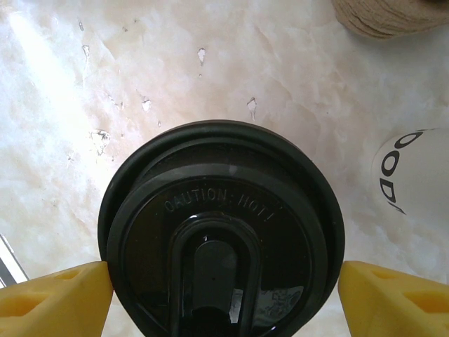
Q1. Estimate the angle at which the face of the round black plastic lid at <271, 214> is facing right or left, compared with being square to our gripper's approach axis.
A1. left by 3 degrees

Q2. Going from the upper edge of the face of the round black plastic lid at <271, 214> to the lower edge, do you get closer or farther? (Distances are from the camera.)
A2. farther

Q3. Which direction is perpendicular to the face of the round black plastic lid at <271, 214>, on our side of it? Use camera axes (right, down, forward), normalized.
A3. (-0.04, 0.28, -0.96)

